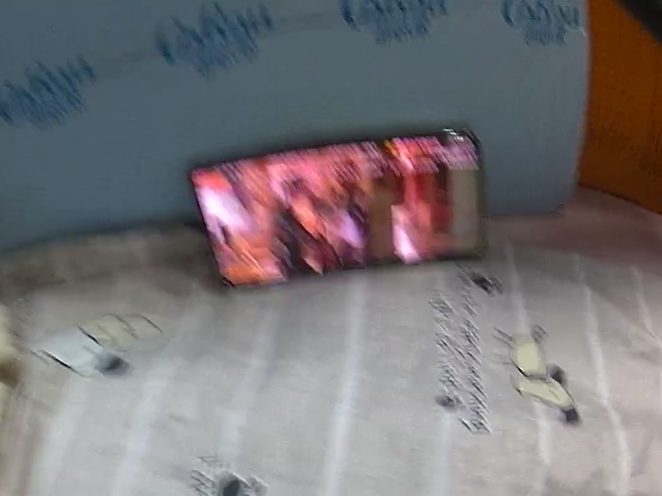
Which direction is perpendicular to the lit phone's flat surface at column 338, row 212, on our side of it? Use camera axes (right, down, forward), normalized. (0.15, 0.31, -0.94)
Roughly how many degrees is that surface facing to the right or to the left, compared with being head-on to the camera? to the right by 10°
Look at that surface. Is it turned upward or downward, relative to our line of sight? downward
